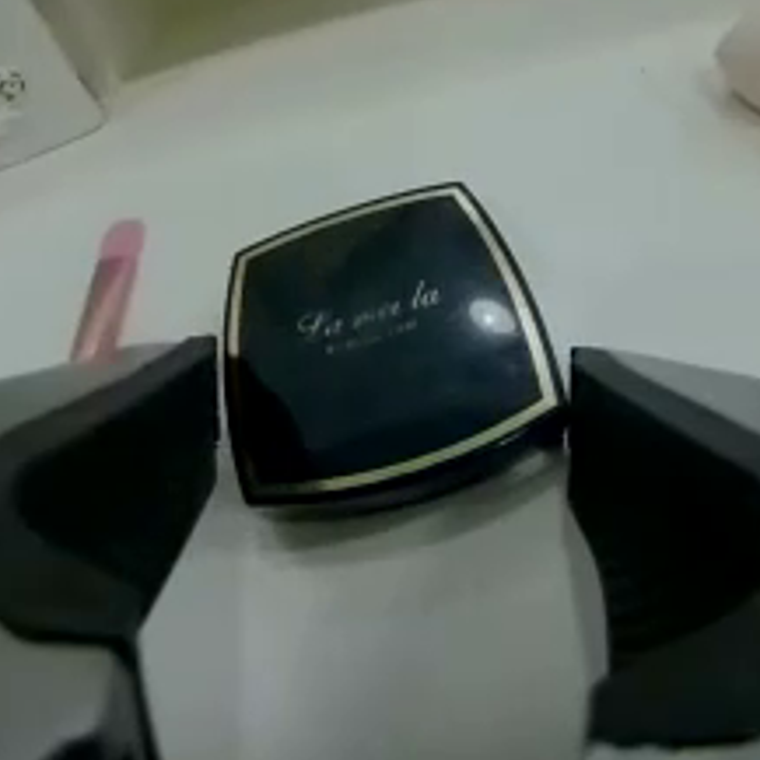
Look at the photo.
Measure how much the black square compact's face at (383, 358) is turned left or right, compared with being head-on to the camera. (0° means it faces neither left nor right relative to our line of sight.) 13° left
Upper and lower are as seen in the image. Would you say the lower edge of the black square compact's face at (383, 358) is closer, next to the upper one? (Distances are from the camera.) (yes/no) Yes
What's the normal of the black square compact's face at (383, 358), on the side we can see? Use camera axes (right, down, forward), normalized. [-0.21, -0.35, -0.91]
